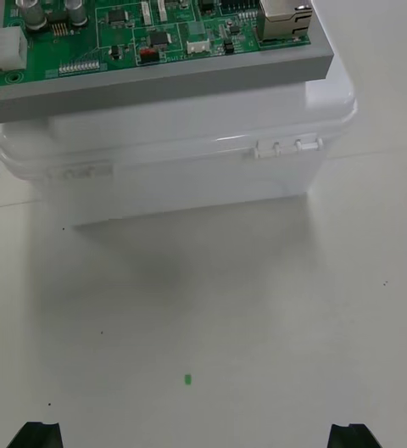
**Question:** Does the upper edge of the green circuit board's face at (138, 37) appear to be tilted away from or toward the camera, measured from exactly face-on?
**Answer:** away

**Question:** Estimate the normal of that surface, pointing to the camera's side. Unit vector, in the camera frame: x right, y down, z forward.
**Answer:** [-0.01, -0.46, -0.89]

